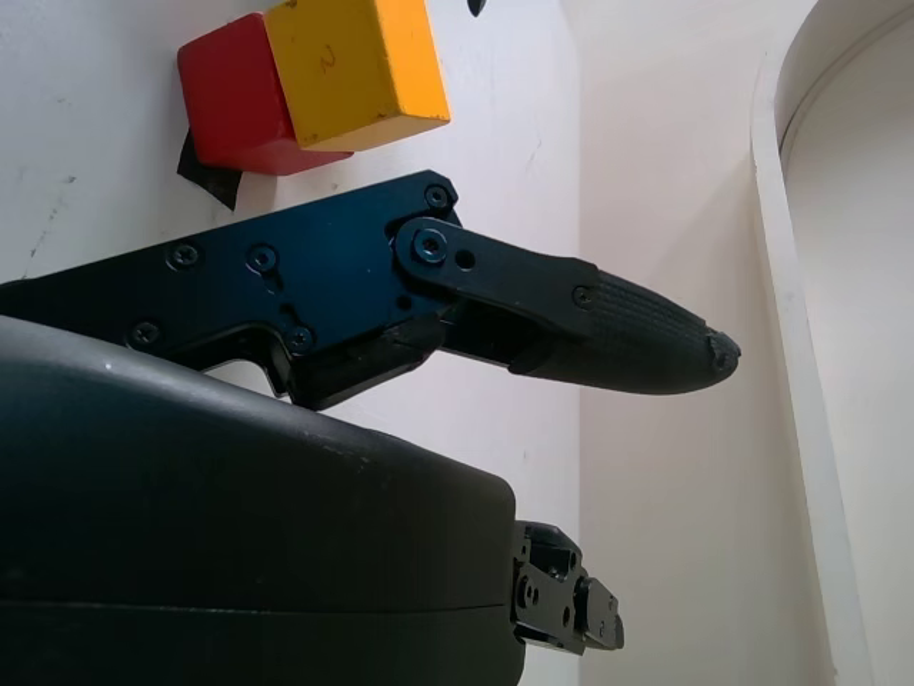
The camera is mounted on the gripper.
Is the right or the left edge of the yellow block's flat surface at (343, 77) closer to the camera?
Right
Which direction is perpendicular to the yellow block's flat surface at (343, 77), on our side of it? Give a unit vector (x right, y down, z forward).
[-0.43, 0.29, -0.85]
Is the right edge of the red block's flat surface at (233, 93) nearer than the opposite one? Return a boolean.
True
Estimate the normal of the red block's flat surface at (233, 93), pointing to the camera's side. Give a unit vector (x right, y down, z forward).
[-0.40, 0.18, -0.90]
